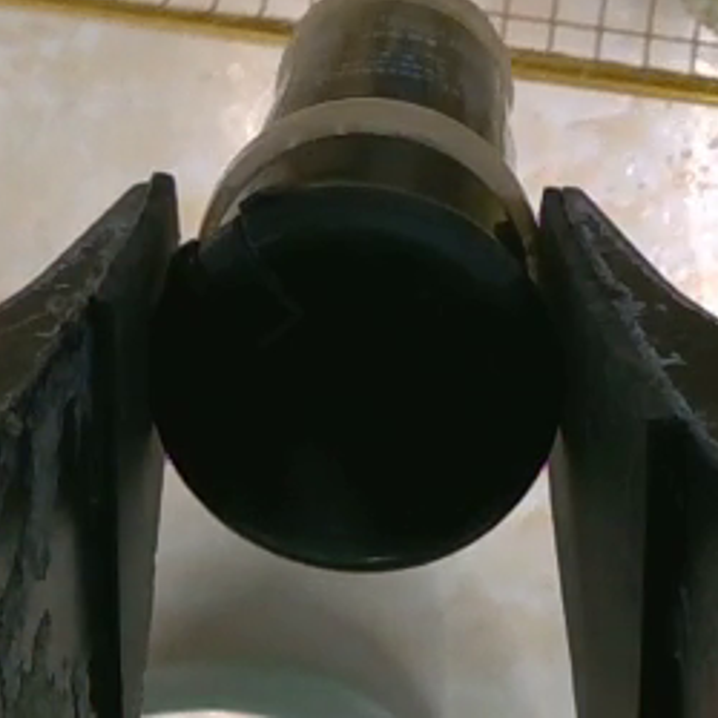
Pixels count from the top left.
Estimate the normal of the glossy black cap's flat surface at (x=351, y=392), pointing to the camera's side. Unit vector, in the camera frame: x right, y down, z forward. [-0.05, 0.42, -0.90]
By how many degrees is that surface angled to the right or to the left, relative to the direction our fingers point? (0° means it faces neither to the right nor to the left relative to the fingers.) 2 degrees left.
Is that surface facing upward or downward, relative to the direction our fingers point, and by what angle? 39 degrees up.
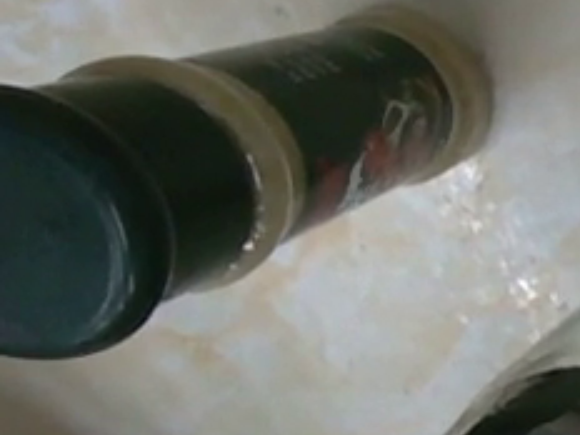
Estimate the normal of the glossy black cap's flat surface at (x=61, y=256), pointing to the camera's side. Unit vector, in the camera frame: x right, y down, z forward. [-0.50, 0.30, -0.81]
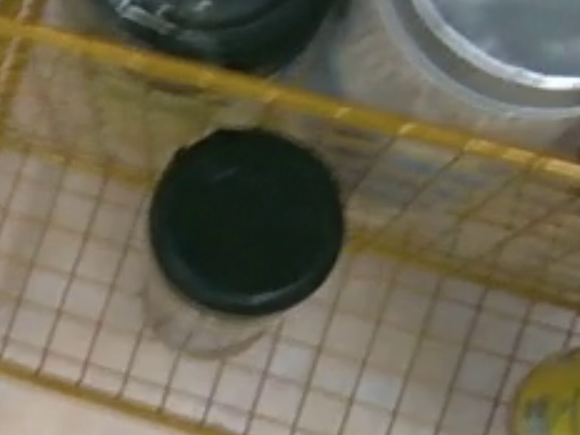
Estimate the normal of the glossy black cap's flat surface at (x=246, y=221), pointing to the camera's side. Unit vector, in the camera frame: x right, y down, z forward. [0.05, -0.12, -0.99]
